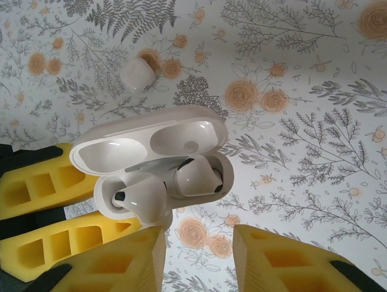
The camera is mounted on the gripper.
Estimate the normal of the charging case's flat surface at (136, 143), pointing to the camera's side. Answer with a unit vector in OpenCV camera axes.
x=0.11, y=0.72, z=-0.69
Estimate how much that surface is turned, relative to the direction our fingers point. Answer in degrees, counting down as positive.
21
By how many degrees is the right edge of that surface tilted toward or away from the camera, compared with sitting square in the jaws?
away by 6°
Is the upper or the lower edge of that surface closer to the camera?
upper
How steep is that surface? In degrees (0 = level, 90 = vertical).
52°
